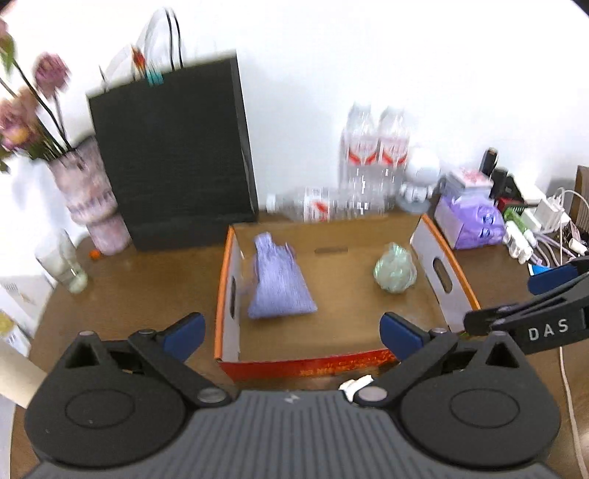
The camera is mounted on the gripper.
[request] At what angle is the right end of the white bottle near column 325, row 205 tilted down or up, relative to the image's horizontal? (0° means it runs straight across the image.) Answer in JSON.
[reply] {"direction": "up", "degrees": 1}
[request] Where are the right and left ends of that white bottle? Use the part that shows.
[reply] column 384, row 204 and column 266, row 207
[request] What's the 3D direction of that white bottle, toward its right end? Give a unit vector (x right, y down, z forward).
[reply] (0.98, -0.01, -0.18)
